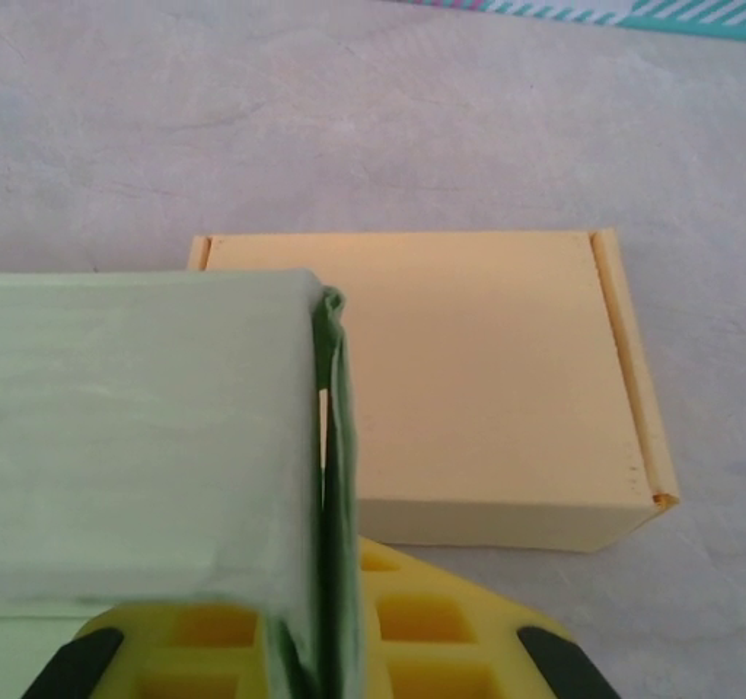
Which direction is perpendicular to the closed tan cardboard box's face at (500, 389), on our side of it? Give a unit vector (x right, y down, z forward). (-0.01, -0.53, -0.85)
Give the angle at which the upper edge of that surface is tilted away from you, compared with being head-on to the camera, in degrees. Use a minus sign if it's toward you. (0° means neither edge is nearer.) 28
